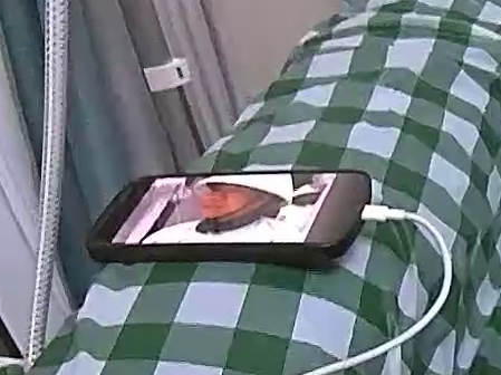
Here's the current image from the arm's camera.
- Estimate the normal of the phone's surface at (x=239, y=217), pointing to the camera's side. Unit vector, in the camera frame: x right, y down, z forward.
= x=-0.20, y=-0.85, z=-0.49
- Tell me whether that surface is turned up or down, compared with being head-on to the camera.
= Up
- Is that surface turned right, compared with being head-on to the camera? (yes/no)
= No
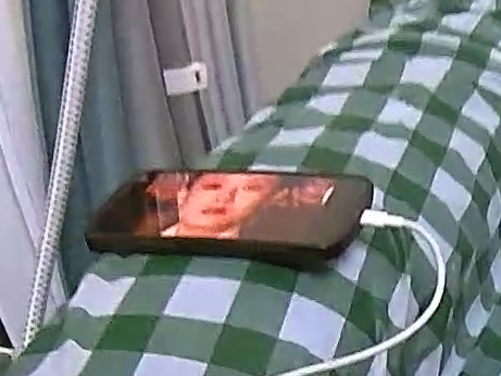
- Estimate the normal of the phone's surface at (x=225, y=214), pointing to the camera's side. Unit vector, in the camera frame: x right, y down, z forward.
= x=-0.13, y=-0.87, z=-0.48
